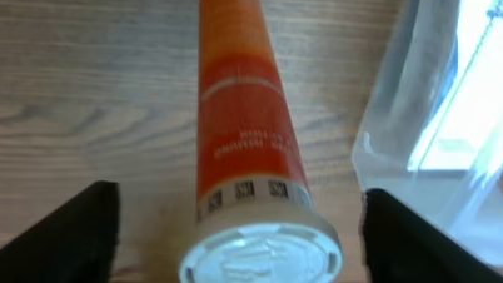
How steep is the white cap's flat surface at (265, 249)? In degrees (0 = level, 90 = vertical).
5 deg
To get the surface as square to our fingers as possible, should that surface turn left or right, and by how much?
Turn it 5 deg left
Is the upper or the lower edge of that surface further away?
Lower
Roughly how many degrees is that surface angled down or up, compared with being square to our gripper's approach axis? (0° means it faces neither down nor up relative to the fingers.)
2 deg down
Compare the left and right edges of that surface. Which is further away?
Right
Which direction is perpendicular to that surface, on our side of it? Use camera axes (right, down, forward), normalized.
x=0.11, y=0.63, z=-0.77
